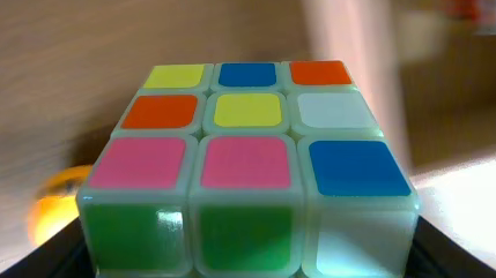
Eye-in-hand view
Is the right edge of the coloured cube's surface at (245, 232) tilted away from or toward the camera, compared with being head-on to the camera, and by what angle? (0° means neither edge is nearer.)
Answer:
4° toward
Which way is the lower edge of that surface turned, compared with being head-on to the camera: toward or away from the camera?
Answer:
away
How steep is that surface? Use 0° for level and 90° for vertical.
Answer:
17°
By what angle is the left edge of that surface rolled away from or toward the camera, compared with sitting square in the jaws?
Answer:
2° away
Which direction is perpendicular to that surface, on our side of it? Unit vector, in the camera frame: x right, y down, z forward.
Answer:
[-0.04, 0.53, -0.85]
